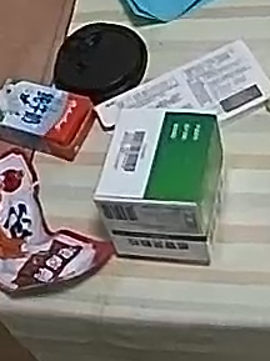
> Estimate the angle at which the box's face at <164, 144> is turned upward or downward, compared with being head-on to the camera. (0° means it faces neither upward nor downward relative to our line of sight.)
39 deg up
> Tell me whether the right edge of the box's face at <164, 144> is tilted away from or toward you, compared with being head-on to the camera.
toward
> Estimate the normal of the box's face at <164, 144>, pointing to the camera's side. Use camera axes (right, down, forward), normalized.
x=-0.19, y=-0.59, z=-0.79
